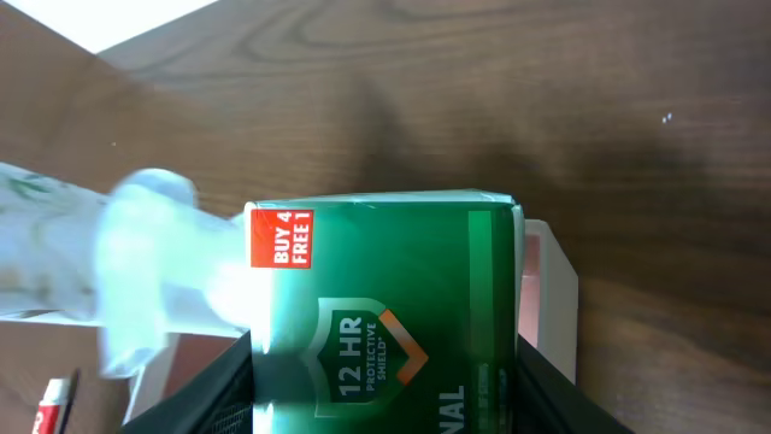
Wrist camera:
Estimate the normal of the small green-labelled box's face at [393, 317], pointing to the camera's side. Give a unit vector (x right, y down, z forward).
(-0.06, 0.01, -1.00)
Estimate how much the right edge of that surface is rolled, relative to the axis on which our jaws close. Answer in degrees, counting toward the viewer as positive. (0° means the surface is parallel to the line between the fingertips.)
4
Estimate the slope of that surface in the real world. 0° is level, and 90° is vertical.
34 degrees
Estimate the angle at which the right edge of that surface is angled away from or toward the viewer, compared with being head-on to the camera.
3 degrees toward the viewer
